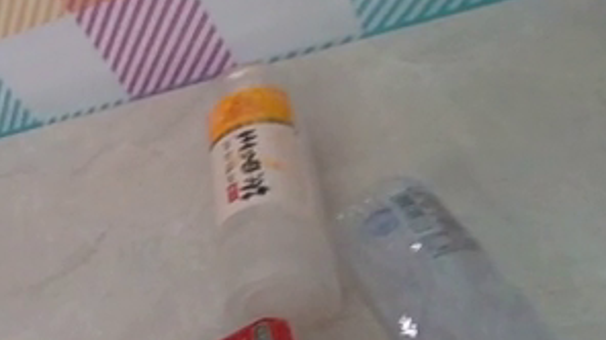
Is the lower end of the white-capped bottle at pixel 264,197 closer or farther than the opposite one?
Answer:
Closer
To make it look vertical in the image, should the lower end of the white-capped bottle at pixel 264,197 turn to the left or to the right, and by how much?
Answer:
Turn it 12 degrees left
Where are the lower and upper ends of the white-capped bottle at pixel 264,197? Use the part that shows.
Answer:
290,327 and 237,68
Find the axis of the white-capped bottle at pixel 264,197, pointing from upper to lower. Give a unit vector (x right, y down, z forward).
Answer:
(0.19, 0.79, -0.58)
